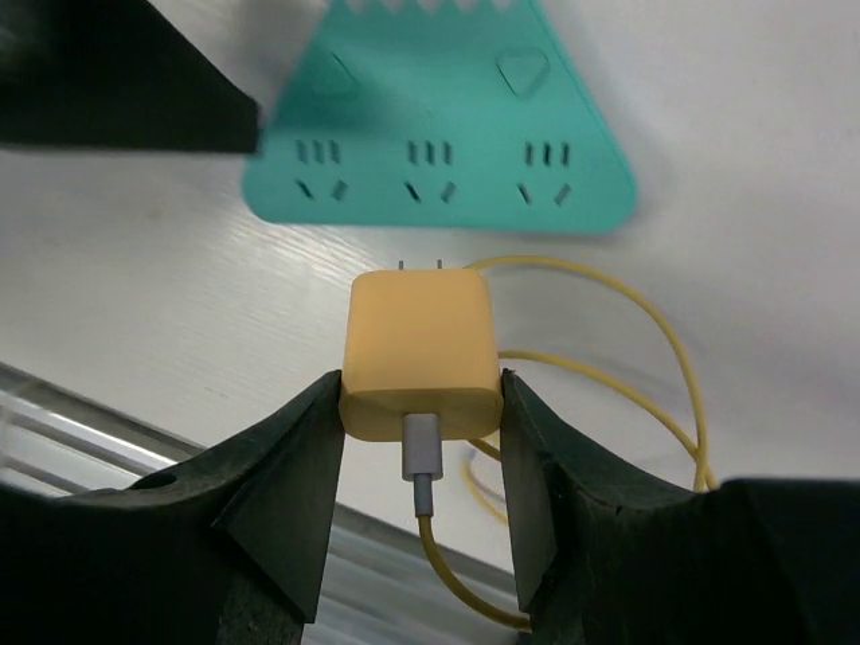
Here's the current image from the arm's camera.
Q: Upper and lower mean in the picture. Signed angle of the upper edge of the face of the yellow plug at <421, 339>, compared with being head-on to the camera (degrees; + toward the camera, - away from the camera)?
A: -37
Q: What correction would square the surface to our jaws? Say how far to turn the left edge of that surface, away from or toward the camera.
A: 0 degrees
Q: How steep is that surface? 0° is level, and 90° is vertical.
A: 55 degrees
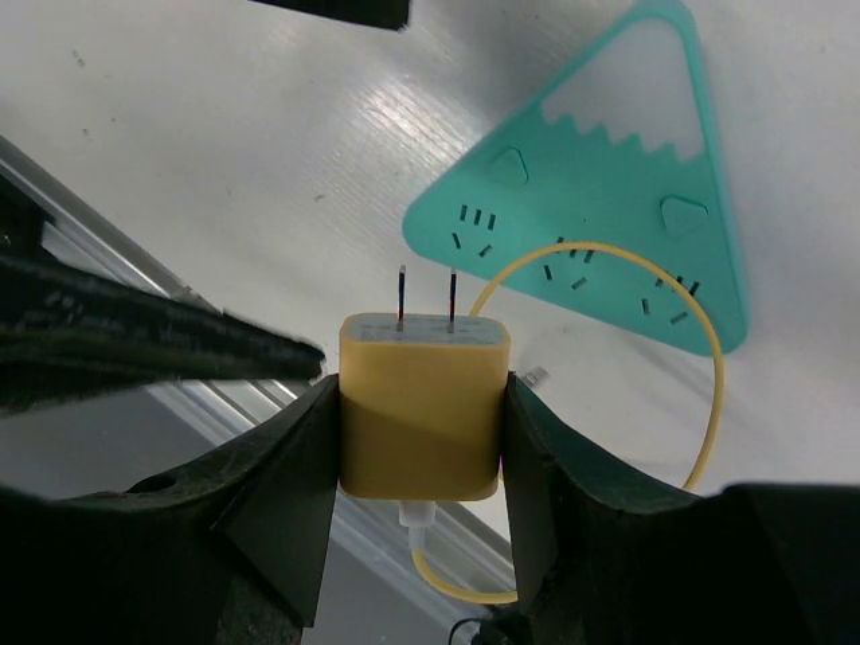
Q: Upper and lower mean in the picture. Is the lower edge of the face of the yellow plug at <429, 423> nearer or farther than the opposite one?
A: farther
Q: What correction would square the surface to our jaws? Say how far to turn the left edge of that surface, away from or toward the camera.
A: turn it 2 degrees away from the camera
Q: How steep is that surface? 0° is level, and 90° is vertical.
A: 24 degrees
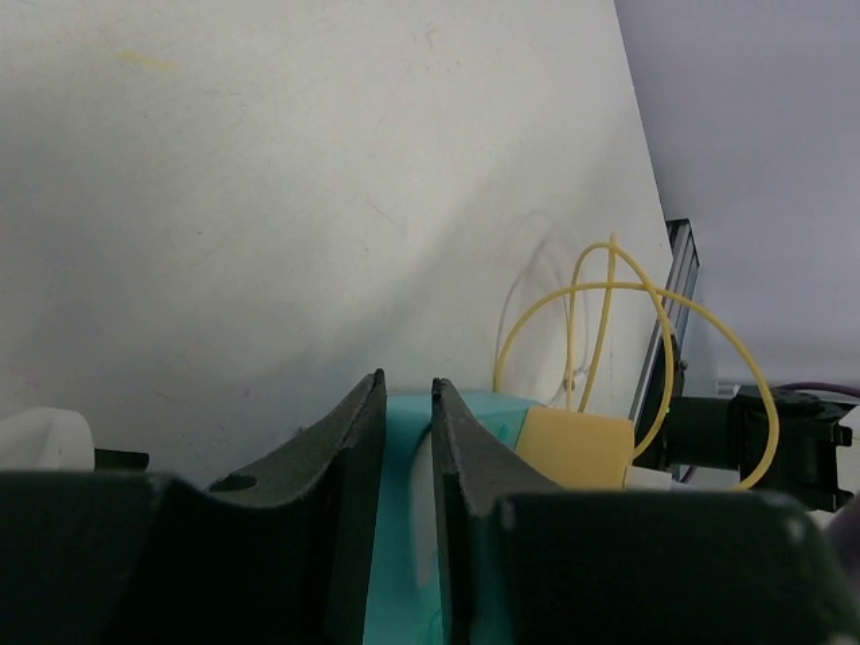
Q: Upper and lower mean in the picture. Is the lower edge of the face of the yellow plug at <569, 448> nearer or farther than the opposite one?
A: nearer
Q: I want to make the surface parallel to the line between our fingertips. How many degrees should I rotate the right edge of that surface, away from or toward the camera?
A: turn it 19 degrees away from the camera
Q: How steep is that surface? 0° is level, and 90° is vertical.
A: 76 degrees
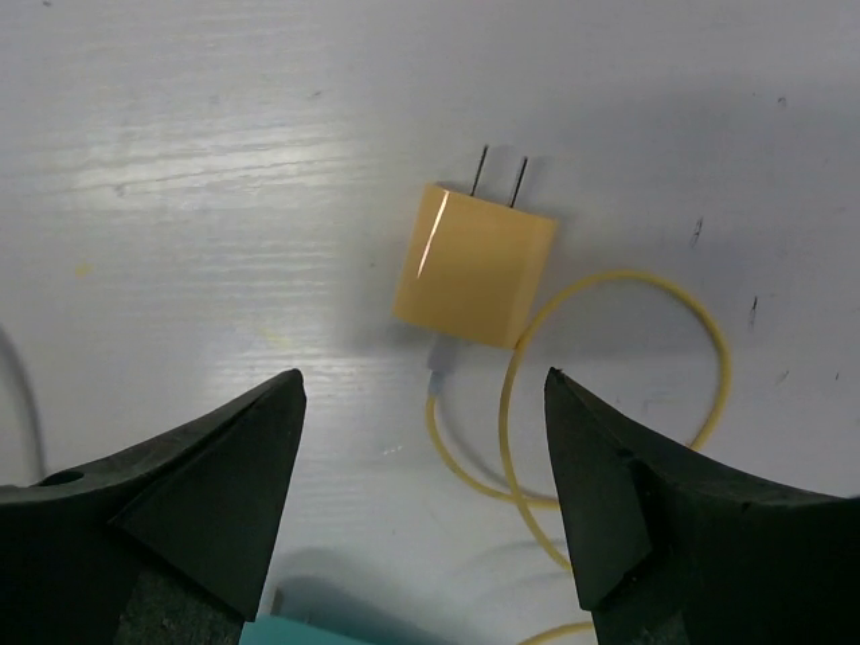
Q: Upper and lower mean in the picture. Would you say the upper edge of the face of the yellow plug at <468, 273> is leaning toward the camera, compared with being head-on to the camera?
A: yes
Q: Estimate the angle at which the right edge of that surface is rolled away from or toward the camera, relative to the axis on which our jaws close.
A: 2 degrees away from the camera
